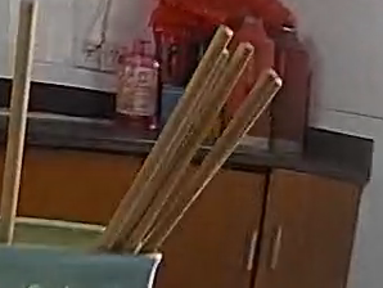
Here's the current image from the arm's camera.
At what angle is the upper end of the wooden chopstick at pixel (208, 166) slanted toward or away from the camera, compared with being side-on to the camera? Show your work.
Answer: Ends: upper (278, 76); lower (134, 254)
Axis, lower to upper (right, down, forward): x=0.65, y=-0.76, z=-0.07
Result: toward the camera by 5°
